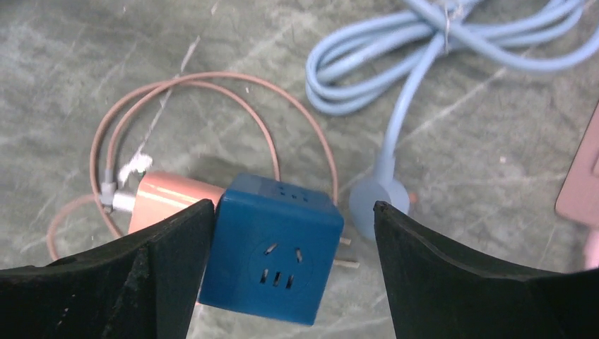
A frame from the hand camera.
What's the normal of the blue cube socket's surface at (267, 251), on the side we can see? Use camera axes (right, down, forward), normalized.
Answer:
[-0.03, 0.11, -0.99]
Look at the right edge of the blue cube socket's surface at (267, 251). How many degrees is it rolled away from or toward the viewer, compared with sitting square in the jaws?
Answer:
0°
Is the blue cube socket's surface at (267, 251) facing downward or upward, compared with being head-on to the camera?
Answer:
down
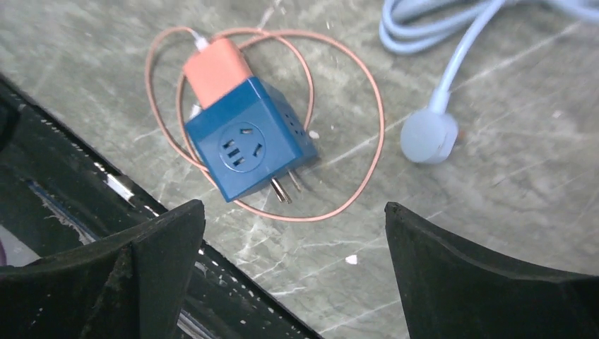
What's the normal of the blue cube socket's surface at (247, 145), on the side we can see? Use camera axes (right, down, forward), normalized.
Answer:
[-0.20, 0.09, -0.98]
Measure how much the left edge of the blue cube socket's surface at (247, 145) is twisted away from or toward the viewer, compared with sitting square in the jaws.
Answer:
away by 10°
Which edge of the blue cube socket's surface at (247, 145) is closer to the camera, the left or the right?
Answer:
right
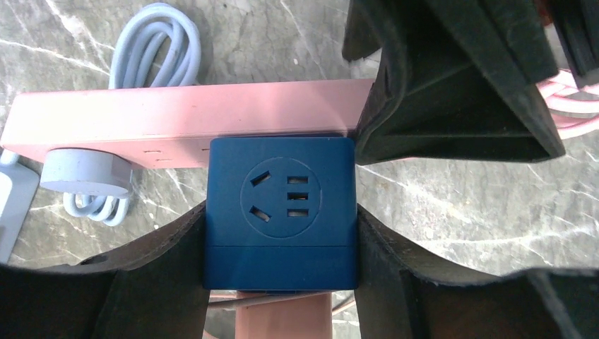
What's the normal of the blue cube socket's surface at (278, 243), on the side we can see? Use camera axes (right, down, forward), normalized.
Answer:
[-0.01, -0.22, -0.98]
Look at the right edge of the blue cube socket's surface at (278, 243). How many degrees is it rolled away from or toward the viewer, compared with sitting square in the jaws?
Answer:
toward by 1°
